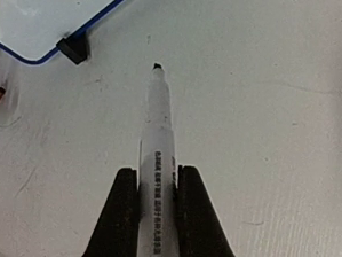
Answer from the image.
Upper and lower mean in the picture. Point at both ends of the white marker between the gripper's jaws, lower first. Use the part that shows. 156,256 and 159,64
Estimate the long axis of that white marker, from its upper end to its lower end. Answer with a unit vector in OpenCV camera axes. (0.02, 0.62, -0.78)
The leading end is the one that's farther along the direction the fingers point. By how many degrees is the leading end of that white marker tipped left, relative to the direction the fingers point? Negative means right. -1
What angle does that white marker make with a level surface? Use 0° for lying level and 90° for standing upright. 34 degrees
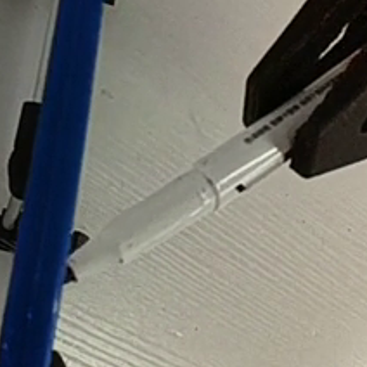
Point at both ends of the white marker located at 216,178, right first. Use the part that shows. 350,71 and 76,276
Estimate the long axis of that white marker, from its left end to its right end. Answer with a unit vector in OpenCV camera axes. (0.78, -0.55, 0.30)
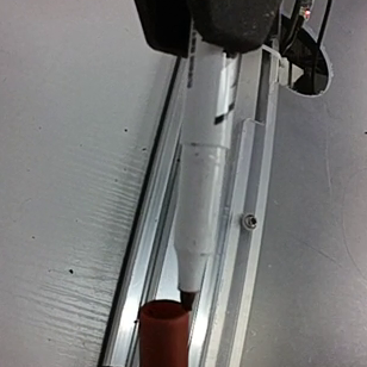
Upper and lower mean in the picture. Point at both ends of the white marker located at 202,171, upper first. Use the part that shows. 214,34 and 188,308
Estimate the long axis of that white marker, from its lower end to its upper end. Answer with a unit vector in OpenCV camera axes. (0.09, -0.99, -0.14)
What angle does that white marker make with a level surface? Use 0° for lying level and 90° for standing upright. 27 degrees
